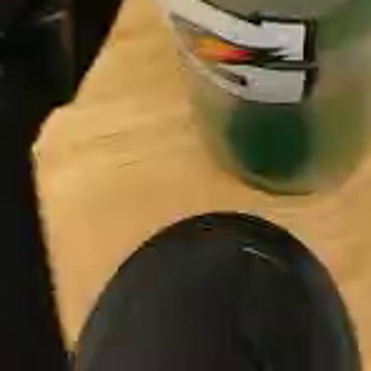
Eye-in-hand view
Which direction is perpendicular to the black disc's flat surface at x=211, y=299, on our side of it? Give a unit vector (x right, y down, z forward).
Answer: [-0.14, -0.17, -0.98]
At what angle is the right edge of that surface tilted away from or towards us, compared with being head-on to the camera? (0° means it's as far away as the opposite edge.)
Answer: 6 degrees towards
